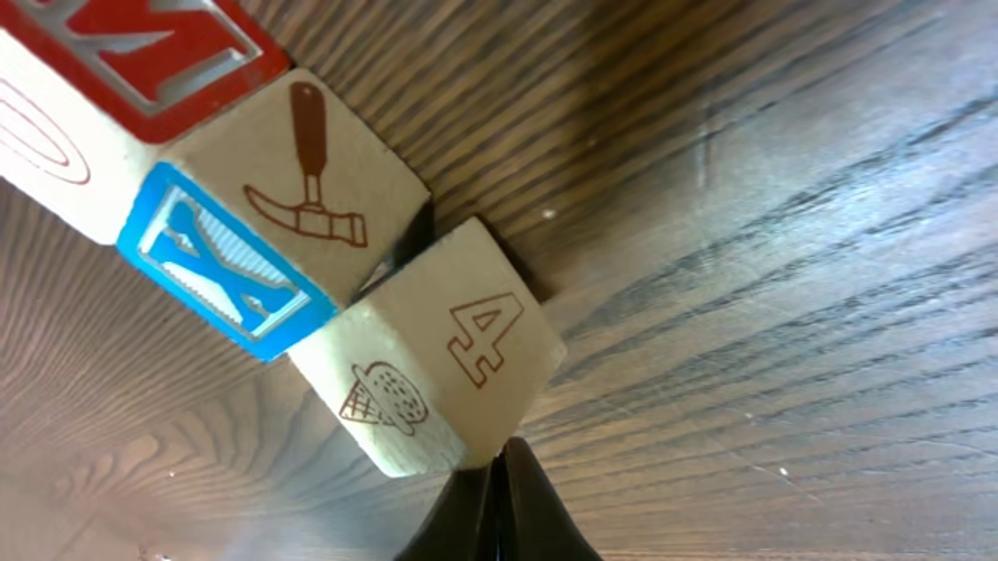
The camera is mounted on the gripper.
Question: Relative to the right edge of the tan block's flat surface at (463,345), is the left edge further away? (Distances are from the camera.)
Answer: No

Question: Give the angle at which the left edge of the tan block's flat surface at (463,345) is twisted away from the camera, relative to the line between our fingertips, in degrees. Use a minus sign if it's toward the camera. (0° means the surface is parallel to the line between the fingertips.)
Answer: -36

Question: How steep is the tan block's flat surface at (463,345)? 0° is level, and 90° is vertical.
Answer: 79°

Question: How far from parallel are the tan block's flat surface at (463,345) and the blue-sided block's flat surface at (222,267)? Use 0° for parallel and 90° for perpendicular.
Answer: 71°

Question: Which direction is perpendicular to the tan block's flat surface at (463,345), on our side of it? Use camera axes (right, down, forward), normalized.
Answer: [0.60, -0.24, -0.77]

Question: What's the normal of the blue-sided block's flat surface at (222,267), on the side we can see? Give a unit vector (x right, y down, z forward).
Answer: [-0.22, 0.57, -0.79]

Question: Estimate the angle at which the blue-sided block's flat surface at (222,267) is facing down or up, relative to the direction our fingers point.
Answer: 11° down

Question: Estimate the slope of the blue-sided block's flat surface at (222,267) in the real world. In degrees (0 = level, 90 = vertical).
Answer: 8°

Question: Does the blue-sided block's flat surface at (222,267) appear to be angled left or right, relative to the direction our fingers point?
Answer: Left

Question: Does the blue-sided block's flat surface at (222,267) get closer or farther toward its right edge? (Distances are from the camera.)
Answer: Closer

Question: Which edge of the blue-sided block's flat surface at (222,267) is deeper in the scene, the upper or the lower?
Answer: The lower edge

